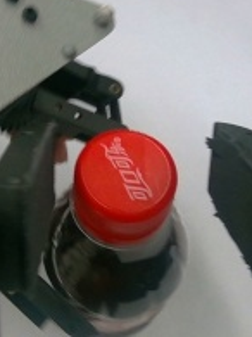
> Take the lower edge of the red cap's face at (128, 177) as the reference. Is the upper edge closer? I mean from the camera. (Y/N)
N
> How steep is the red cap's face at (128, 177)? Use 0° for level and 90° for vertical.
4 deg
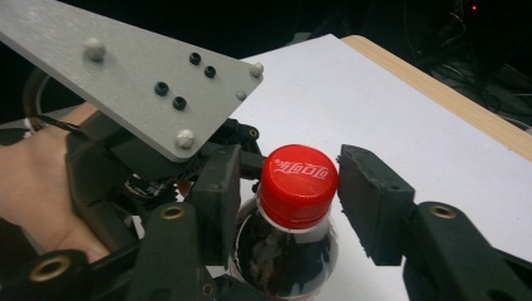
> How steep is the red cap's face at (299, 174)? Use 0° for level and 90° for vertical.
5 deg
